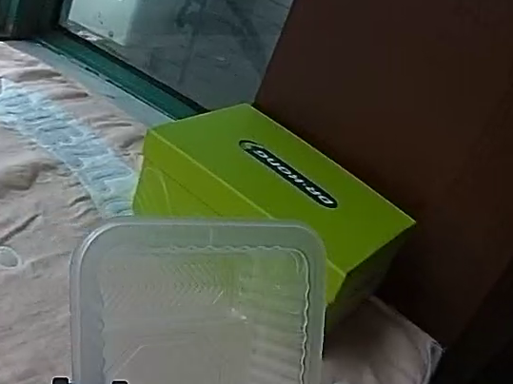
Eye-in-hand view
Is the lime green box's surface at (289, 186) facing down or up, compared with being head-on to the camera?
Up.
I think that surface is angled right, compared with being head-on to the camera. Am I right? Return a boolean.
True
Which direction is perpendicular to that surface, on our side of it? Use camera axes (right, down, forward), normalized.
(0.31, -0.80, -0.51)
